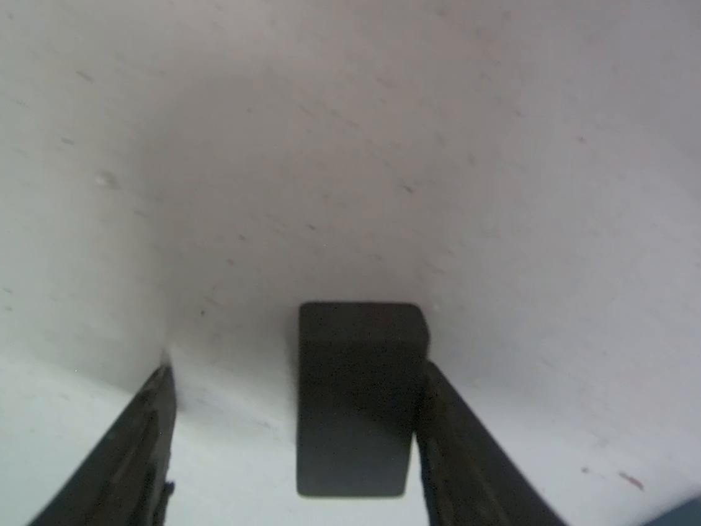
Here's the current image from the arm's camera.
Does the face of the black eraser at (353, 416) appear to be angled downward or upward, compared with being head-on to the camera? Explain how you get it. Normal (right, down, forward): x=0.10, y=0.59, z=-0.80
Result: downward
